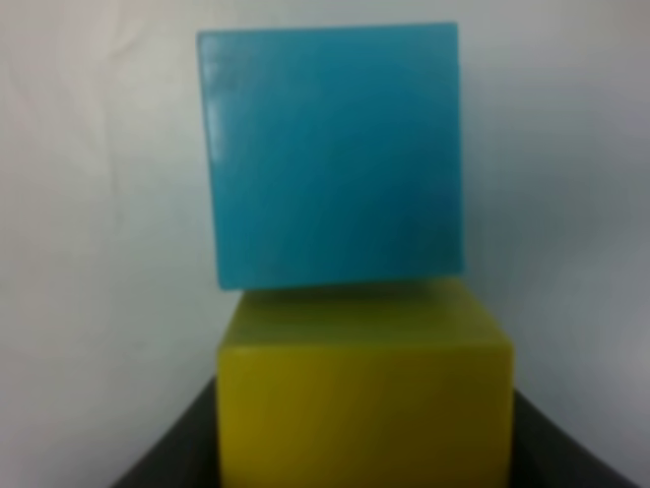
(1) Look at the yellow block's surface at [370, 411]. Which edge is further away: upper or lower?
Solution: the lower edge
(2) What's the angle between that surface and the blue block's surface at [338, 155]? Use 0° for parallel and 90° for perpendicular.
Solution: 3°
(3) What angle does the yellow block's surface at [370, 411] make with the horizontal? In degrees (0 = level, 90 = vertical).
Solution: 4°
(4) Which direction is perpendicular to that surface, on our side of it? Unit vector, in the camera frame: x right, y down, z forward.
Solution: [0.03, 0.16, -0.99]
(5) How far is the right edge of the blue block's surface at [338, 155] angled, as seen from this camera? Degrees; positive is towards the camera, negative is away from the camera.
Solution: -6
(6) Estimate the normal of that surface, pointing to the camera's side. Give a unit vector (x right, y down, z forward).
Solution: [0.07, 0.16, -0.98]
